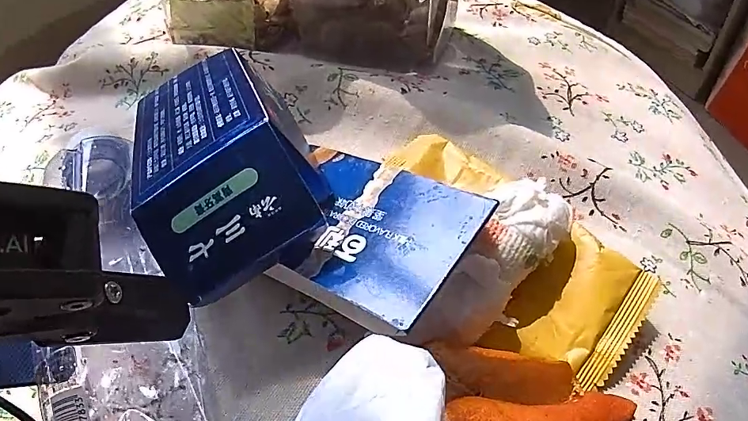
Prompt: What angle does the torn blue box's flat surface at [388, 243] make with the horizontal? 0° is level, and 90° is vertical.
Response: 19°.

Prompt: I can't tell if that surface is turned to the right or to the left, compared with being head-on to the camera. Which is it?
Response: To the left.

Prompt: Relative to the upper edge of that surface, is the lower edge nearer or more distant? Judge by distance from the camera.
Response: Nearer.

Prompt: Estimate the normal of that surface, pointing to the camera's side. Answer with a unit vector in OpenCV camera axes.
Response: x=-0.29, y=-0.66, z=-0.70

